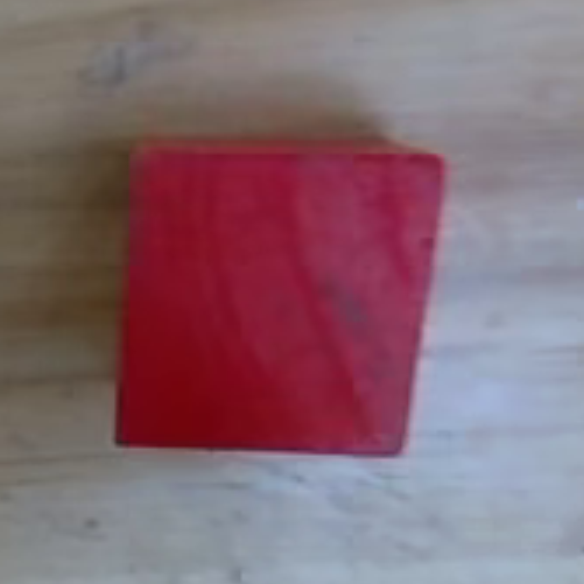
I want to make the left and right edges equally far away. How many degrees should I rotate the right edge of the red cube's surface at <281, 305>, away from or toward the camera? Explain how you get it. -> Normal (right, down, forward): [0.11, 0.13, -0.99]
Result: turn it toward the camera by 6 degrees
